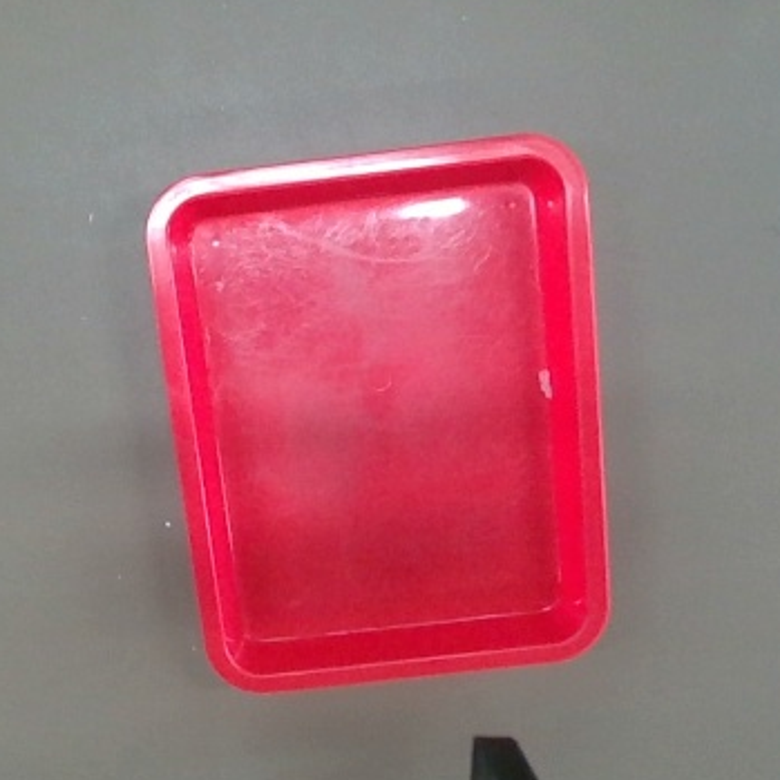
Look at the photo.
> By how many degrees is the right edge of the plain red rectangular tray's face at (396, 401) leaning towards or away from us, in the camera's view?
6 deg away from us
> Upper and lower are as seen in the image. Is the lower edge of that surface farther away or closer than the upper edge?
farther away
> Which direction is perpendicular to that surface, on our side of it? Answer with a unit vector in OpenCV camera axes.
(0.10, 0.14, -0.99)
